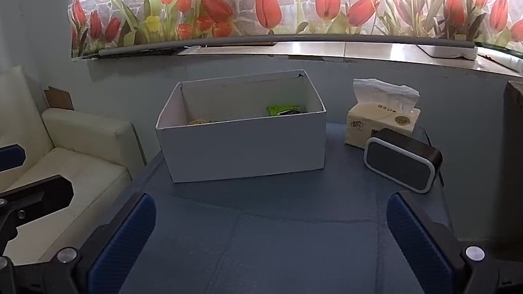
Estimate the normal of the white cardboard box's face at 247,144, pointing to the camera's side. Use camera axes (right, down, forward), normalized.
x=0.06, y=0.57, z=-0.82
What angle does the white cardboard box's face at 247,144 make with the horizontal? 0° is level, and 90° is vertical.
90 degrees
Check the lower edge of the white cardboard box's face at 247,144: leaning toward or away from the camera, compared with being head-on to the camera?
away
